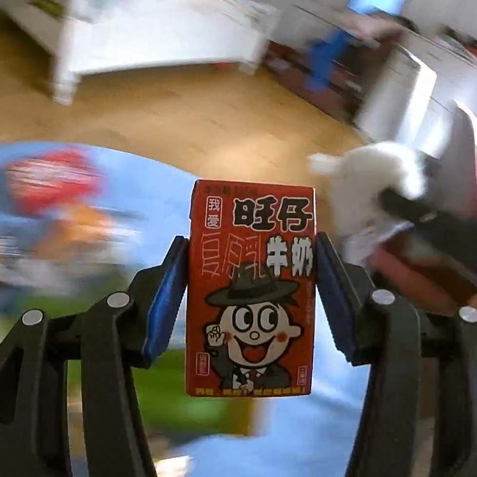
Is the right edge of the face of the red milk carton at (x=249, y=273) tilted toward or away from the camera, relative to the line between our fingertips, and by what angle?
3 degrees away from the camera
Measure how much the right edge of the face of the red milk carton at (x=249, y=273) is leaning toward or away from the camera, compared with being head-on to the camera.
4 degrees away from the camera
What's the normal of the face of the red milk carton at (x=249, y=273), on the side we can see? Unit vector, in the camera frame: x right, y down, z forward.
x=0.03, y=-0.18, z=-0.98
